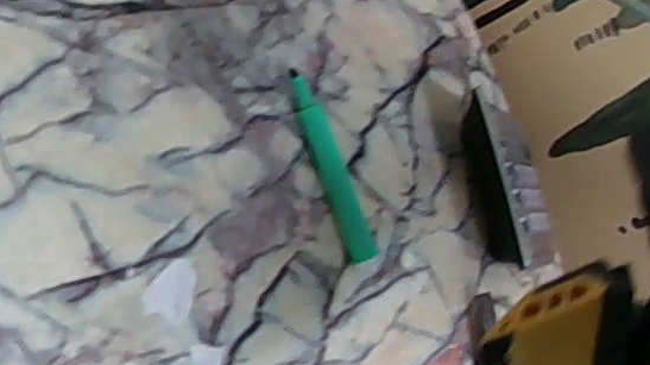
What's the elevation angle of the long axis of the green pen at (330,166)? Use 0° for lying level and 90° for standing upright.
1°
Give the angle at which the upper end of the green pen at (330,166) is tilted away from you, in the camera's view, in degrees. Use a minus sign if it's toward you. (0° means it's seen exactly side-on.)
4
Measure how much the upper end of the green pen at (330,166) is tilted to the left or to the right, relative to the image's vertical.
21° left
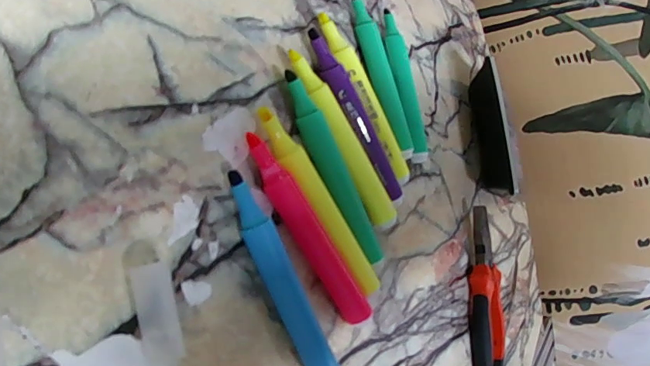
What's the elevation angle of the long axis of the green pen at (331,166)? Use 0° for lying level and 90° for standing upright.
3°
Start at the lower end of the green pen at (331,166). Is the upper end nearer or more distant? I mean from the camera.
Nearer
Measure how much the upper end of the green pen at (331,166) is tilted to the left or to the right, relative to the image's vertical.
26° left
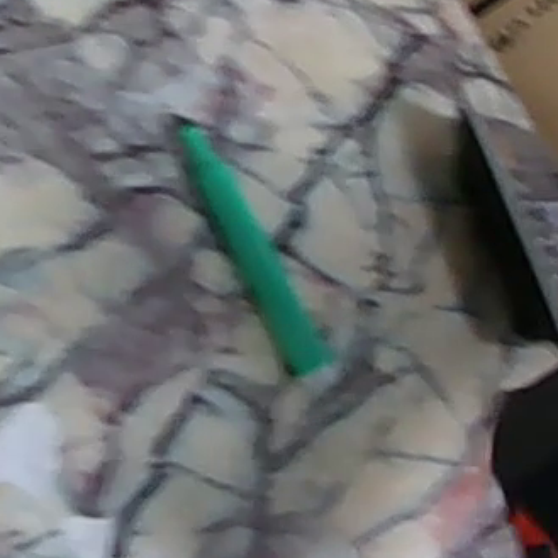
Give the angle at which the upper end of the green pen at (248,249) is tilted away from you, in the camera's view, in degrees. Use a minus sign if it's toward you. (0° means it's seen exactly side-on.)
4
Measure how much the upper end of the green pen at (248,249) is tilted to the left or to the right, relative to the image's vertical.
28° left
